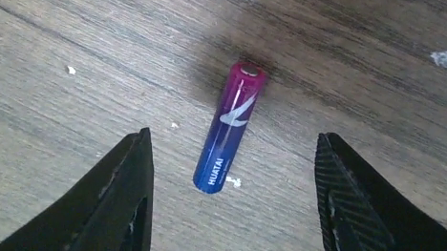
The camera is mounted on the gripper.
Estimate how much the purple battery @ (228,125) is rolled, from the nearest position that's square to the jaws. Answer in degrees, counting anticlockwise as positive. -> -18
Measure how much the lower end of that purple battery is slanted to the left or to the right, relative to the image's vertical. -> Left by 20°
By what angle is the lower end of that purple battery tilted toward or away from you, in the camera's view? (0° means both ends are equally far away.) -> Away by 33°
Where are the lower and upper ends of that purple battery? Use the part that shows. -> (204,192) and (250,63)
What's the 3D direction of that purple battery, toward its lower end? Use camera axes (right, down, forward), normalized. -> (-0.29, 0.80, 0.53)
